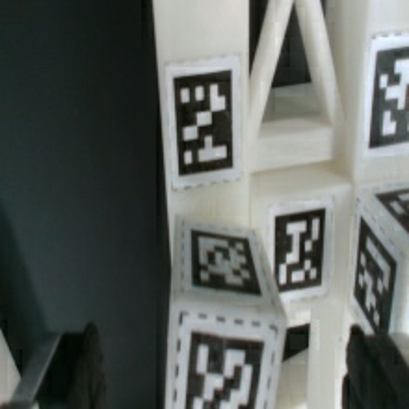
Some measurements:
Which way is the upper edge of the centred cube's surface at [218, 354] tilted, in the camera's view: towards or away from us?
towards
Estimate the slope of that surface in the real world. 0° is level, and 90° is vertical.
2 degrees
